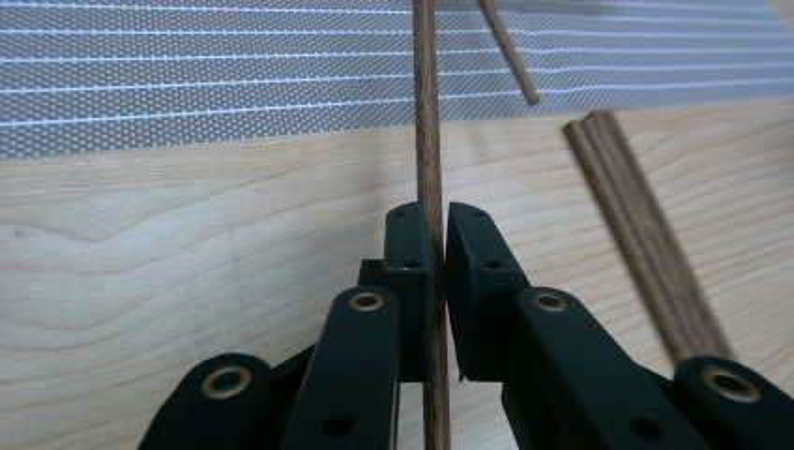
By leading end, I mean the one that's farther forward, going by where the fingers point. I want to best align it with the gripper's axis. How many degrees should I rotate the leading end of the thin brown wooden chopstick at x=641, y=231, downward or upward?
Turn it 53° downward.
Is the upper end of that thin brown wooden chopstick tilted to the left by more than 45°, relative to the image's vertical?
No.
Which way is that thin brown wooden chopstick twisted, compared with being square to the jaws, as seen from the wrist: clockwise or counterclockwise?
Counterclockwise.
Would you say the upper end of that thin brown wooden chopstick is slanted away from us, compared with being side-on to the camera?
Yes.
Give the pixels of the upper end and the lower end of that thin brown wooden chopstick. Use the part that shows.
x=585, y=115 and x=704, y=362
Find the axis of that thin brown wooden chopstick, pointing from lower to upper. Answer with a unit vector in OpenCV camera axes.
[-0.25, -0.91, 0.32]
